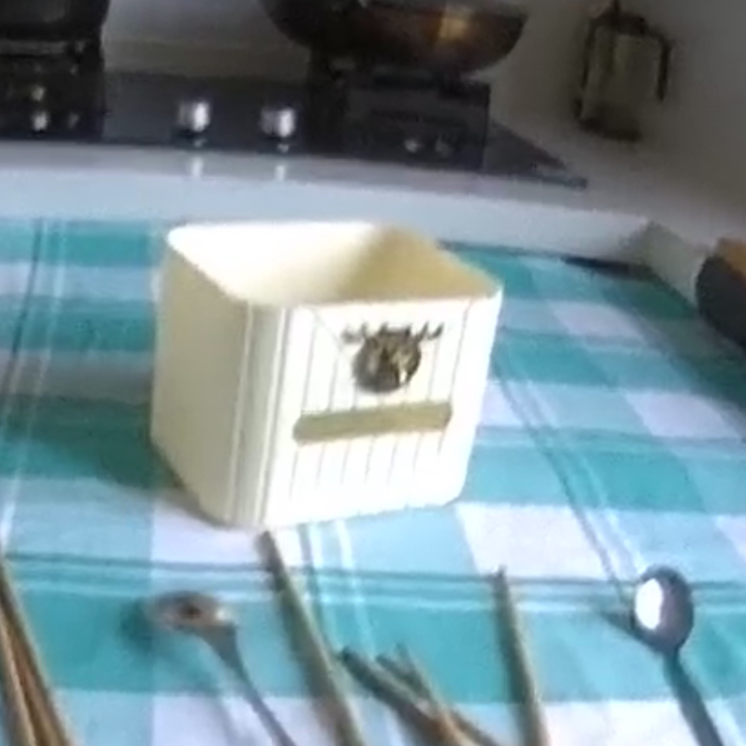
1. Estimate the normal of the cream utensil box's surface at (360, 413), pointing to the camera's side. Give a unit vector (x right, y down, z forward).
(0.48, 0.43, -0.76)
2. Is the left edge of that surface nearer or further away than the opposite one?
nearer
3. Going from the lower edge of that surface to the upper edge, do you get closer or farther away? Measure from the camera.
closer
